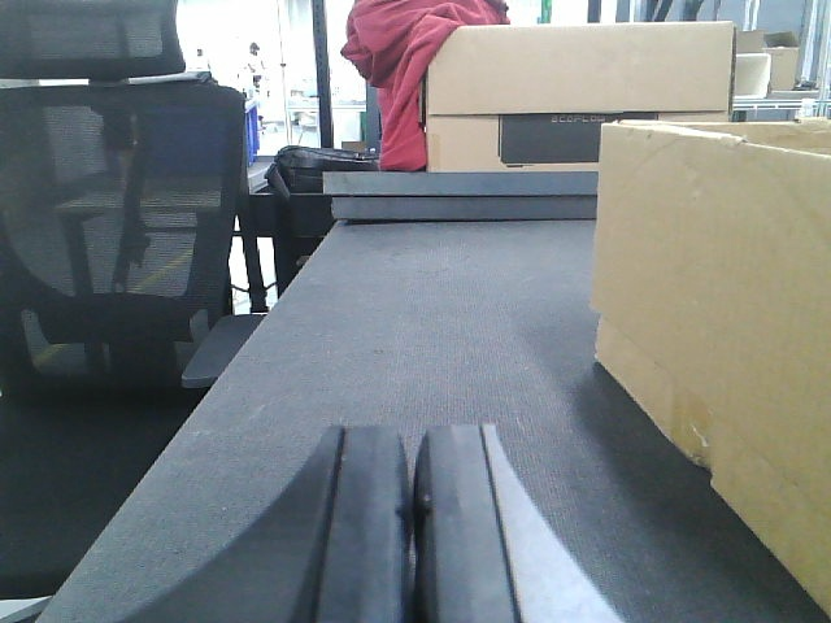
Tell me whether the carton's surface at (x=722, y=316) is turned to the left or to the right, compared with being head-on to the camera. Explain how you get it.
Normal (right, down, forward): (-0.99, 0.08, -0.07)
Result: to the left
